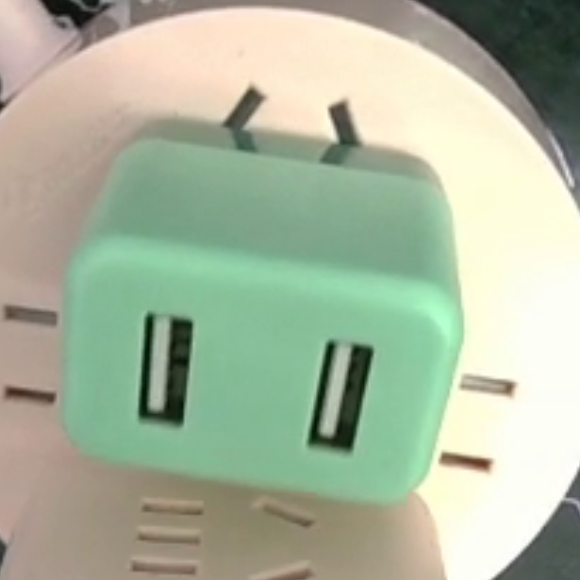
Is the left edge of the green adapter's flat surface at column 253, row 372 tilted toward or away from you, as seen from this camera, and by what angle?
4 degrees away from me.
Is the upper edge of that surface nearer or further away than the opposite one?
Nearer.
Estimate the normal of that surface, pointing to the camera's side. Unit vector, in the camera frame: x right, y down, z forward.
x=-0.03, y=0.36, z=-0.93
